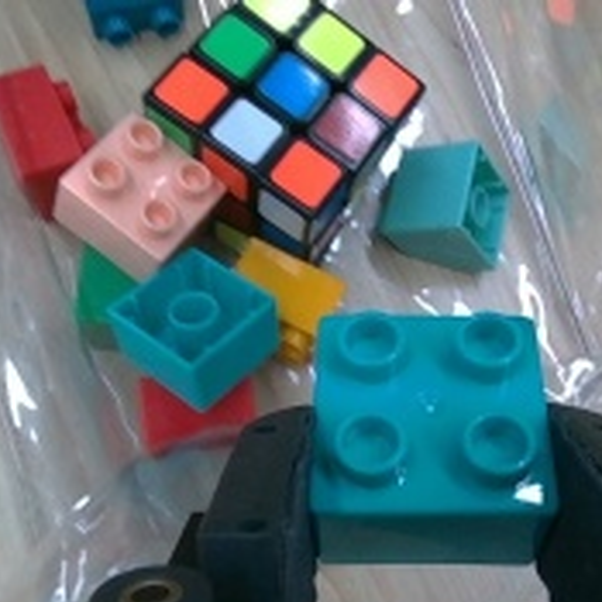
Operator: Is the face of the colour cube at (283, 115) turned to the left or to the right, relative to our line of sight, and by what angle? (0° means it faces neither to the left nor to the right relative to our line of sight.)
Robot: 7° right.
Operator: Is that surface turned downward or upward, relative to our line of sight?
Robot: Up.
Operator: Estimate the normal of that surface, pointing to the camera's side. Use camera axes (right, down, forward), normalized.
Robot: [0.12, -0.31, -0.94]
